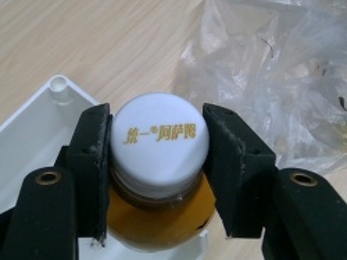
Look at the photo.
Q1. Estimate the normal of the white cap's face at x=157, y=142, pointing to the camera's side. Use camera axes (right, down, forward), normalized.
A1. [0.14, -0.47, -0.87]

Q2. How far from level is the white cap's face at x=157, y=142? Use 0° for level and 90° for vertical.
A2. 8°

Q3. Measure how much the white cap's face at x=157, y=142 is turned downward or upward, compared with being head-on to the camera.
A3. up by 26°

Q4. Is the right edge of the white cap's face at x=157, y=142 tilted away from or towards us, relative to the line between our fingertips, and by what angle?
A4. away by 1°

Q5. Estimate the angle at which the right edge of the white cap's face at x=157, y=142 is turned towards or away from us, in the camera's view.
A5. away by 6°

